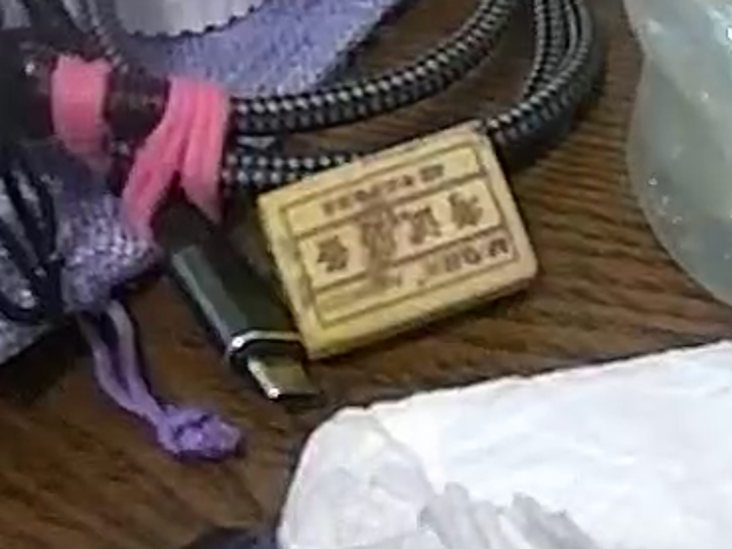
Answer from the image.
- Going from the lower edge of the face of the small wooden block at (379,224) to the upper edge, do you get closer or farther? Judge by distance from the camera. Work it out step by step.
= Normal (right, down, forward): (0.02, -0.22, -0.98)
Result: farther
